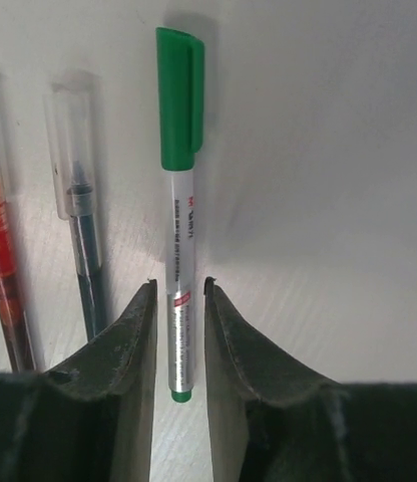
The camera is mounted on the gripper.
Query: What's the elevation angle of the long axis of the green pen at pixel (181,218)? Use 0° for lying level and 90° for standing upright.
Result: 1°
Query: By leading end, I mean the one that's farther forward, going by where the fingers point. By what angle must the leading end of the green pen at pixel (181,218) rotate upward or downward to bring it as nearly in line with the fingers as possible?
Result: Turn it down by 64°
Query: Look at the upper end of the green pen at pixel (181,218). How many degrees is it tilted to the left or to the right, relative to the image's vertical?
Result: Right by 1°
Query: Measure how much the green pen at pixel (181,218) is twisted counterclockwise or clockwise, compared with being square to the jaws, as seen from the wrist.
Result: CW by 1°
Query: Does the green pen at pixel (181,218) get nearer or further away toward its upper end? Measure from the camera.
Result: Nearer
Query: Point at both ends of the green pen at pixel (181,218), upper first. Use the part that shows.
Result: (182,27) and (179,402)
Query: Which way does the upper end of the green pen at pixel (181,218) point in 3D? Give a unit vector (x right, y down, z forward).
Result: (0.04, -0.91, -0.42)
